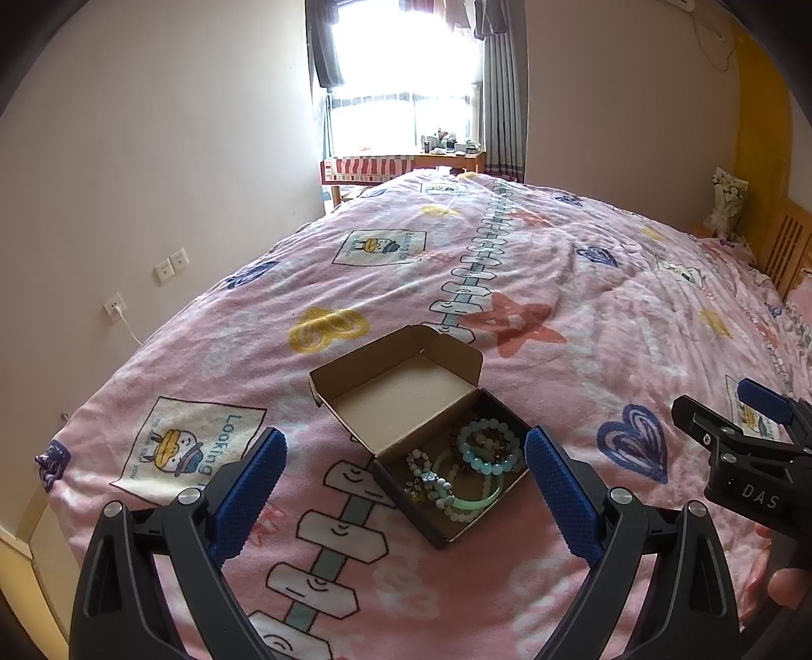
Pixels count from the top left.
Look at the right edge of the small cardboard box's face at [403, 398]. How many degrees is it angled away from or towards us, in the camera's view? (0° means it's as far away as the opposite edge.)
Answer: Towards us by 6°
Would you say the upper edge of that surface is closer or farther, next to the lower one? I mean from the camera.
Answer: Farther
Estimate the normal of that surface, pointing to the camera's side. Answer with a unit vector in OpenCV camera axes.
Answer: x=-0.07, y=-0.84, z=-0.54
